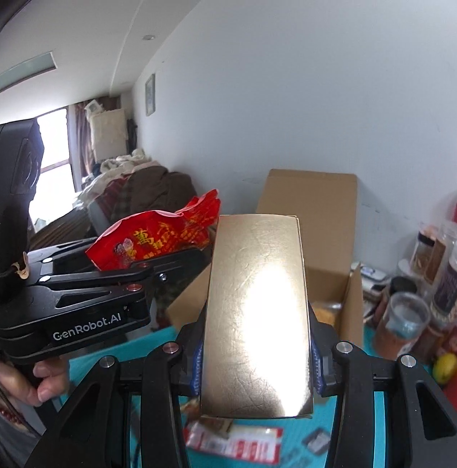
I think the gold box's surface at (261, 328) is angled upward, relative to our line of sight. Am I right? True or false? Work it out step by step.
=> Normal (right, down, forward): [-0.10, -0.62, -0.78]
Result: True.
